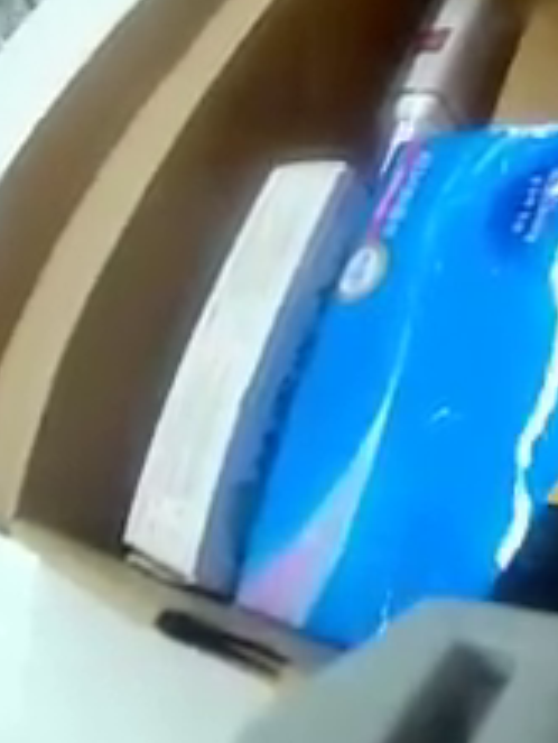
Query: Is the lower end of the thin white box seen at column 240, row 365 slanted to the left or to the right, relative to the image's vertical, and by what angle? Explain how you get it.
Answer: Ends: lower column 179, row 580; upper column 330, row 156
Result: 20° left.
